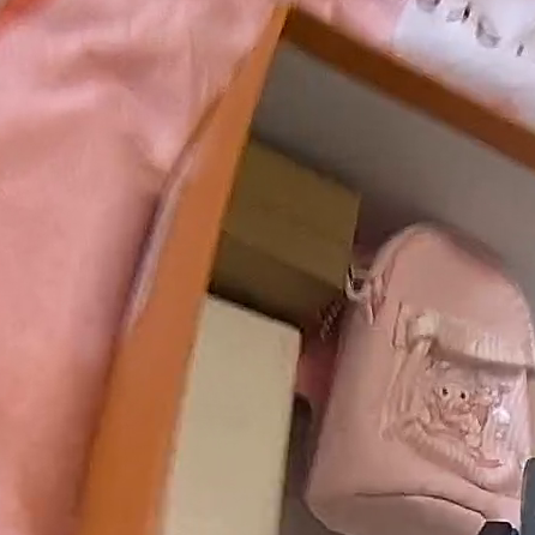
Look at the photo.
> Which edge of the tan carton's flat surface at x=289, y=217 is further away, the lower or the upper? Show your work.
Normal (right, down, forward): [0.42, -0.41, -0.81]
Result: Upper
